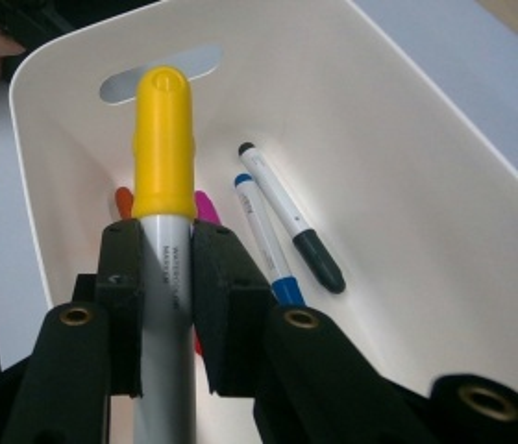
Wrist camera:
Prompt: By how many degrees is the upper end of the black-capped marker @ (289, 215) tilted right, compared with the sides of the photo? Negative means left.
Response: -33

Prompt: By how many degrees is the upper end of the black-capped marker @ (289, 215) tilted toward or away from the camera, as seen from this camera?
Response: 19° away.

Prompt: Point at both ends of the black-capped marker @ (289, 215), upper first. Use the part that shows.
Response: (242, 144) and (340, 292)

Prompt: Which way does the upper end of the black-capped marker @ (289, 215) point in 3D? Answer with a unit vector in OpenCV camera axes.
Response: x=-0.47, y=-0.81, z=0.34

